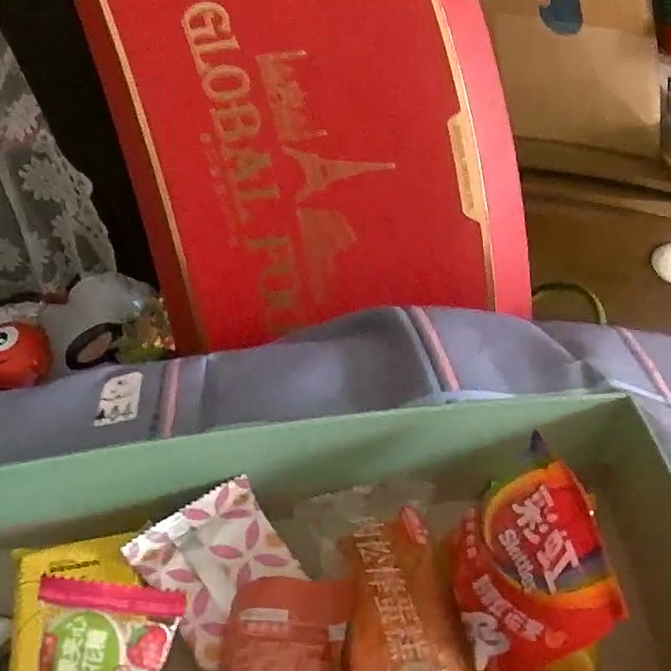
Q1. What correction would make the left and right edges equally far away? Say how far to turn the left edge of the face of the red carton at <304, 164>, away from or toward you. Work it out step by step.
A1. Normal (right, down, forward): [-0.01, 0.30, -0.95]
Result: Turn it toward me by 2°.

